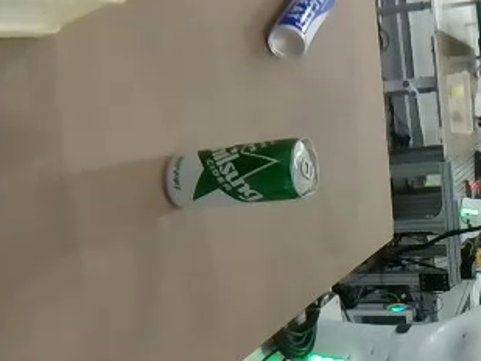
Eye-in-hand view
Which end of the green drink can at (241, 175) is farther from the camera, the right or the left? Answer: left
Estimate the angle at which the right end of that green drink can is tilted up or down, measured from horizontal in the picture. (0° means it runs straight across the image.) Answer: up by 6°
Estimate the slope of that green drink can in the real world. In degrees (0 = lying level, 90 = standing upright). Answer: 89°
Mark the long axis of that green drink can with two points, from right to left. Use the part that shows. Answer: (318, 167) and (164, 184)
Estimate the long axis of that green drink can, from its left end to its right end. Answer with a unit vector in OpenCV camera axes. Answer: (0.85, -0.08, -0.53)
